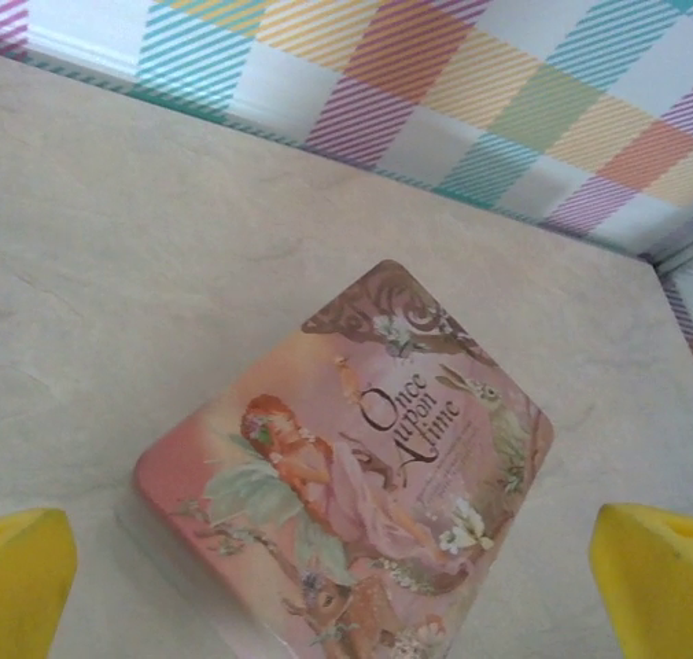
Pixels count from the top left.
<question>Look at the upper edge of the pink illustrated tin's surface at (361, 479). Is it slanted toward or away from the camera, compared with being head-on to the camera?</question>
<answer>away from the camera</answer>
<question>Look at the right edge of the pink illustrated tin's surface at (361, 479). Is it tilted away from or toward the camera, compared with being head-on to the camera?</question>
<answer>away from the camera</answer>
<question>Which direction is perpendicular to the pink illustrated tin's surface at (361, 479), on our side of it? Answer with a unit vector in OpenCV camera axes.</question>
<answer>[0.47, -0.47, -0.75]</answer>
